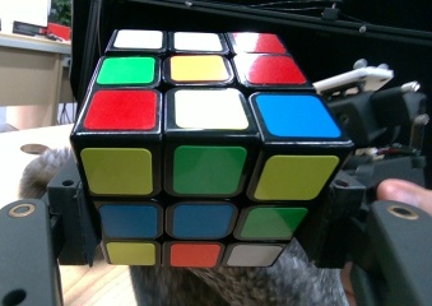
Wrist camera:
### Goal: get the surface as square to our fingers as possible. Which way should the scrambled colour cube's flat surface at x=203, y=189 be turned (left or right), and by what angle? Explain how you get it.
Normal (right, down, forward): (0.12, 0.64, -0.76)
Fingers: (-0.18, -0.30, 0.94)
Result: Turn it 2° right

